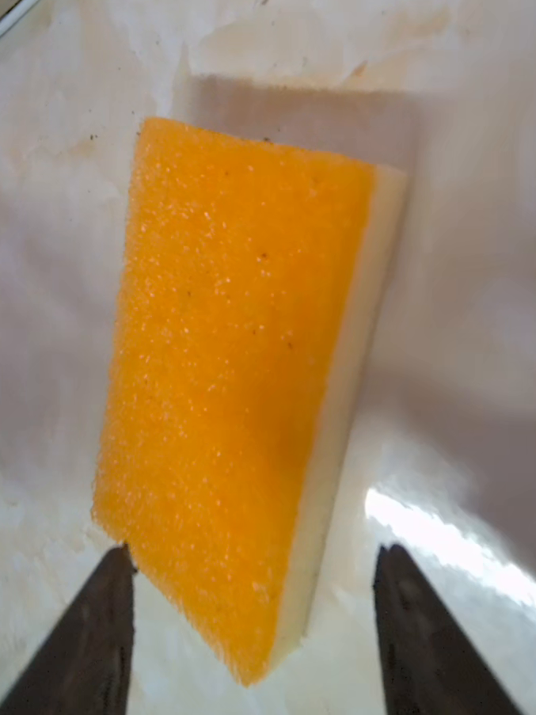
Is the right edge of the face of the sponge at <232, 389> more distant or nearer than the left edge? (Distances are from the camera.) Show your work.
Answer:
Normal (right, down, forward): (-0.63, 0.16, -0.76)
Result: Nearer.
